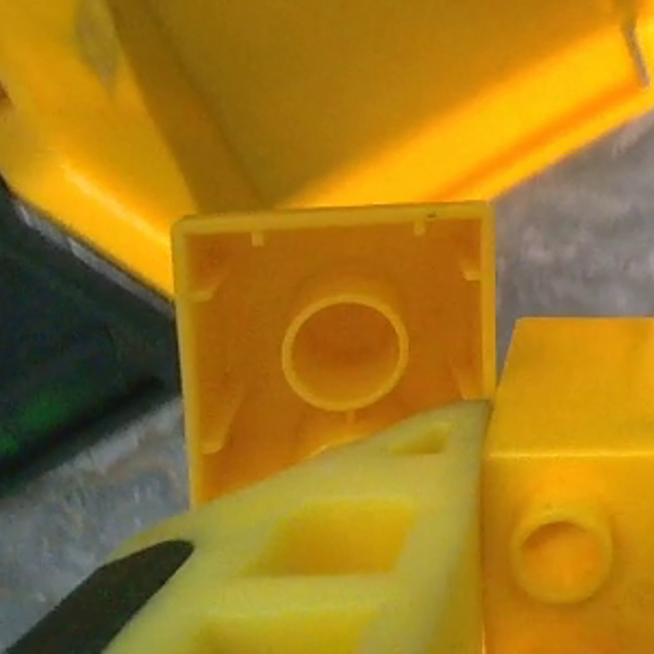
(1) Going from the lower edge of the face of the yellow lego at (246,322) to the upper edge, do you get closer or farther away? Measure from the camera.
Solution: Closer.
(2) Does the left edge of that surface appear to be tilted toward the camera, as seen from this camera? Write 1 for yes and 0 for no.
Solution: 0
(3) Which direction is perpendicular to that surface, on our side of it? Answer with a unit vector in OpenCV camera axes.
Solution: x=-0.17, y=0.31, z=-0.93
